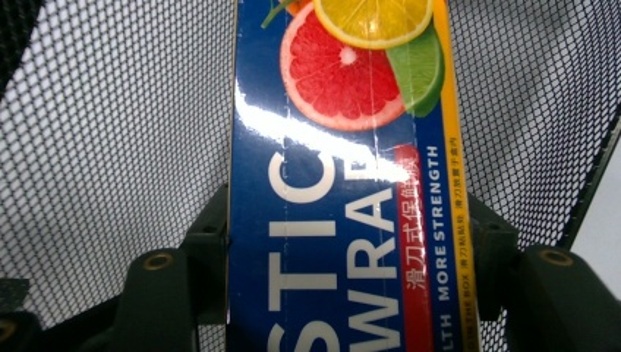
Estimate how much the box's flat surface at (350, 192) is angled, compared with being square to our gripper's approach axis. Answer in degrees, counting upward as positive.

28

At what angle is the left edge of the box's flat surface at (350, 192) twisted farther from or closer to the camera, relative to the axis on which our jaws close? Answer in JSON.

{"direction": "farther", "degrees": 5}

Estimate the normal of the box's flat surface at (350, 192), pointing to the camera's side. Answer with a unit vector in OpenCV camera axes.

(-0.07, -0.17, -0.98)

